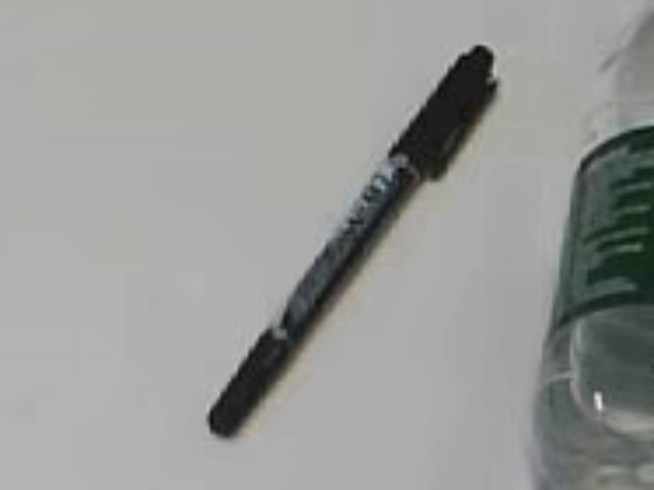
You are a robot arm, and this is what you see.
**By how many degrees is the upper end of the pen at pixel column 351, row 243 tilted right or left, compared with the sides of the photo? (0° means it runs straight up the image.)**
right by 37°

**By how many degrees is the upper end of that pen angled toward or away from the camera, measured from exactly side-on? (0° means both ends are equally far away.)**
away from the camera by 33°

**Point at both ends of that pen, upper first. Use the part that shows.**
column 492, row 53 and column 212, row 431

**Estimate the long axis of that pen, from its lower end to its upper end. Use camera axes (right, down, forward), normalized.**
(0.51, -0.68, 0.53)

